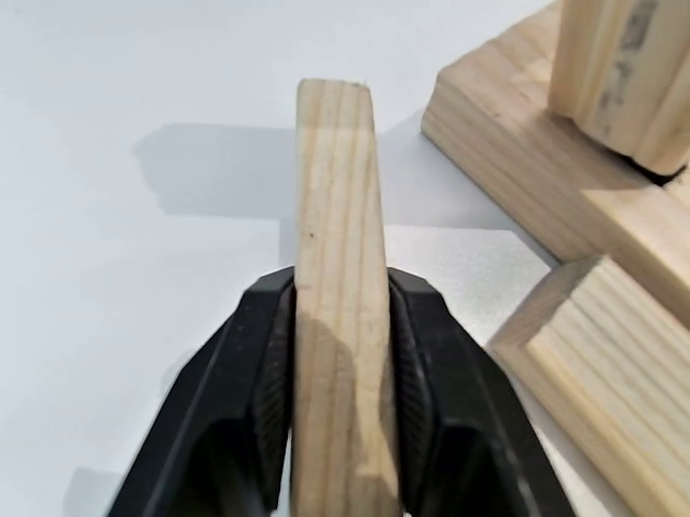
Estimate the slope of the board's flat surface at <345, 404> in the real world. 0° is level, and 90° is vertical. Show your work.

Normal (right, down, forward): [0.00, -0.35, -0.93]
Up: [-0.05, -0.37, -0.93]
Result: 3 deg

